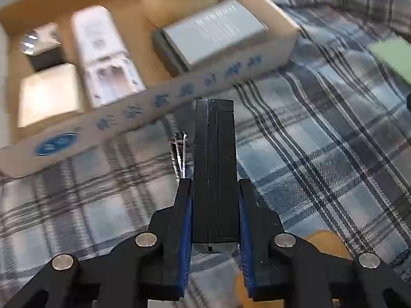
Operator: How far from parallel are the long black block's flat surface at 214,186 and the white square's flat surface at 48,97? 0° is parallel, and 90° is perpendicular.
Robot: 8 degrees
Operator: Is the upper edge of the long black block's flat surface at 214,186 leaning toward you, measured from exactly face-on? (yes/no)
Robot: no
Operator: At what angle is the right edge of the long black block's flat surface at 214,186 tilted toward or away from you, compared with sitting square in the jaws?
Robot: 2 degrees toward
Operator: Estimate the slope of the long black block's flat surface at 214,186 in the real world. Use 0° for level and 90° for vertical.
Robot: 5 degrees
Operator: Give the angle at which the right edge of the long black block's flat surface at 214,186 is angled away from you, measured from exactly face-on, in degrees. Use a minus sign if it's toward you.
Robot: -2
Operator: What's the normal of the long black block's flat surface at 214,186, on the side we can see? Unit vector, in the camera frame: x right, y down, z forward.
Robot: [-0.05, -0.53, -0.85]
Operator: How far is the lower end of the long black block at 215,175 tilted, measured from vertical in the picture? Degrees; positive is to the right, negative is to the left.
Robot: -1
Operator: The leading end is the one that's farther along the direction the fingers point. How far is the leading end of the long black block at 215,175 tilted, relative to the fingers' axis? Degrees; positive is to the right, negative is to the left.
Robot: 2
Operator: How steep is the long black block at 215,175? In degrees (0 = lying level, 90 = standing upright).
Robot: 3 degrees
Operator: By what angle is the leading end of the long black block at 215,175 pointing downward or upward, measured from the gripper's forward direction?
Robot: 35 degrees up
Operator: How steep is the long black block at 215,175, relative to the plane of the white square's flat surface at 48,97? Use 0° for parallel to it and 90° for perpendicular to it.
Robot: 4 degrees
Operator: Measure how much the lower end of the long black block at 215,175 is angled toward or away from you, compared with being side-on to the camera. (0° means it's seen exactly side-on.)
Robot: 30 degrees toward
